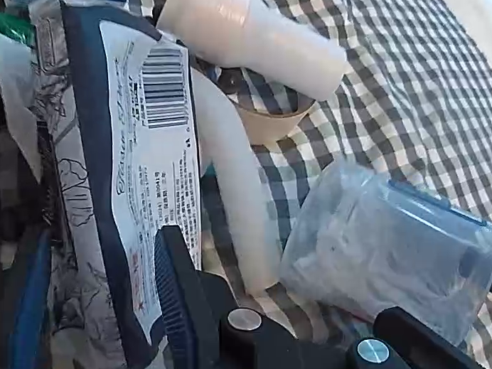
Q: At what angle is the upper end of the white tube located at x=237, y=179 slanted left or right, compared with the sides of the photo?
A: left by 17 deg
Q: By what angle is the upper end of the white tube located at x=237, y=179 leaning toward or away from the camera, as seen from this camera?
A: toward by 3 deg
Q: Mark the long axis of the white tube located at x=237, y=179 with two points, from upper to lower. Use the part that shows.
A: x=200, y=67 and x=268, y=291
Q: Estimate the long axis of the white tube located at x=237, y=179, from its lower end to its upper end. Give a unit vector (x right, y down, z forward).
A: [-0.30, -0.95, -0.07]
